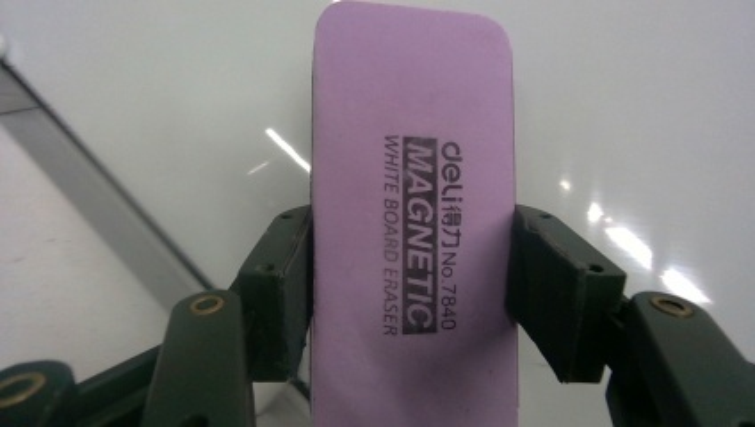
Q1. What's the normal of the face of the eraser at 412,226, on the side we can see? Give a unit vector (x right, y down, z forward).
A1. x=0.12, y=-0.04, z=-0.99

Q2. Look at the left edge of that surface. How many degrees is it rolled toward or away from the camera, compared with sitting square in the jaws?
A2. toward the camera by 6°

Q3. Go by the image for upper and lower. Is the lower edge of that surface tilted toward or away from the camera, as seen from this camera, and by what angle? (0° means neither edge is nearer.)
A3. 0°

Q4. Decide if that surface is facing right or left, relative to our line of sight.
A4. right

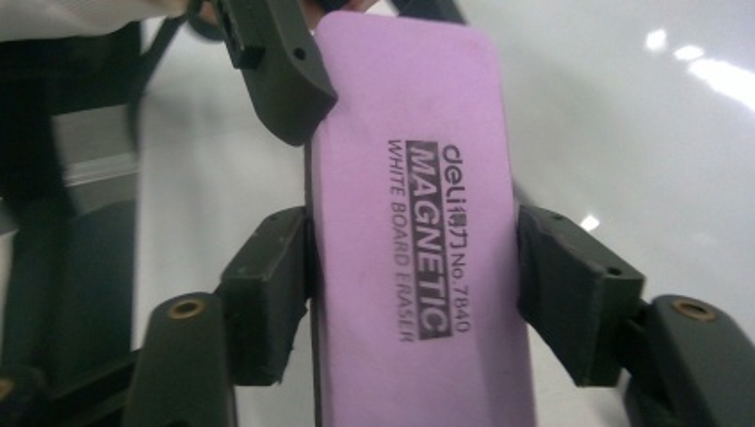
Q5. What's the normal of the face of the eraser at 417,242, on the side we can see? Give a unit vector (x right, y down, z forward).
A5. x=0.20, y=-0.13, z=-0.97

